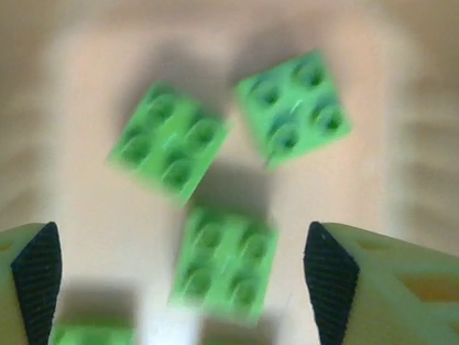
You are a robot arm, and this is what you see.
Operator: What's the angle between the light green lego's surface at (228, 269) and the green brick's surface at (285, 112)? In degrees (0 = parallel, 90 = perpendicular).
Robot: 1 deg
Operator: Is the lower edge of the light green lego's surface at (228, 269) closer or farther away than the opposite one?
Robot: farther away
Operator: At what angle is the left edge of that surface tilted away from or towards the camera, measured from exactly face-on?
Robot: towards the camera by 2 deg
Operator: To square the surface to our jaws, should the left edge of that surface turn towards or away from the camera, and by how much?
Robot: turn it towards the camera by 4 deg
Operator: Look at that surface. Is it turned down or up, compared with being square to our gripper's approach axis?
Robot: up
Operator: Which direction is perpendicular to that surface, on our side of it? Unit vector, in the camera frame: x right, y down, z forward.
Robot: (0.04, 0.14, -0.99)
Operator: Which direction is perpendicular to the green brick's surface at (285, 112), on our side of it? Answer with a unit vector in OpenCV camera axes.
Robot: (0.05, 0.15, -0.99)
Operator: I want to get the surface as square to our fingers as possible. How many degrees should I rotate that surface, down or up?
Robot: turn it down by 29 deg
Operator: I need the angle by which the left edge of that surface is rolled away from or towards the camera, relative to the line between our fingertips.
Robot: away from the camera by 3 deg
